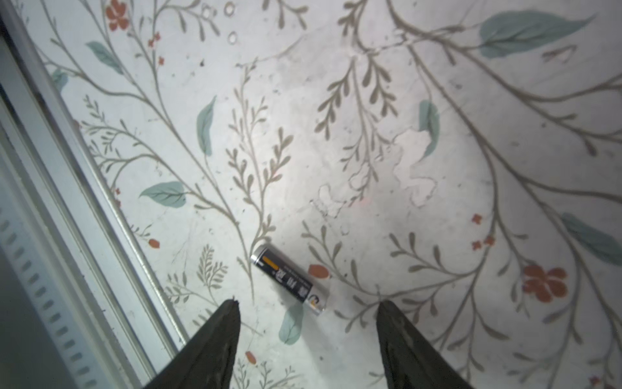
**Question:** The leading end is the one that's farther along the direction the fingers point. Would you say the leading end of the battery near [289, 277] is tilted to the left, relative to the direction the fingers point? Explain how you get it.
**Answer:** Ends: left [257, 247]; right [324, 309]
Axis, right to left (right, down, forward): [-0.78, -0.63, 0.04]
Fingers: [-0.02, -0.47, 0.88]
Result: yes

